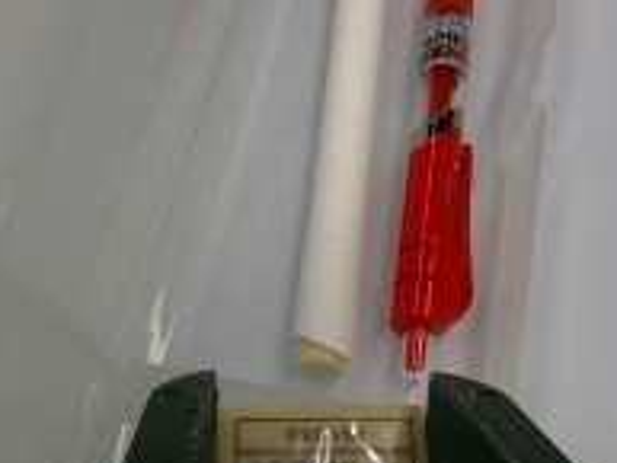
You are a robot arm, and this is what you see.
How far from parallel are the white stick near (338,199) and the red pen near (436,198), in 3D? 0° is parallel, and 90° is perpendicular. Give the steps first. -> Ends: upper (363,0); lower (316,373)
Axis, lower to upper (right, down, forward): x=0.11, y=-0.81, z=0.57
Other ends: upper (448,0); lower (424,372)
Other axis, lower to upper: x=0.11, y=-0.83, z=0.54
Result: 2°
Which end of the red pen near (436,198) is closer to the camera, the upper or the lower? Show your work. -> Ends: upper (448,0); lower (424,372)
Axis, lower to upper (right, down, forward): x=0.11, y=-0.83, z=0.54
Result: lower
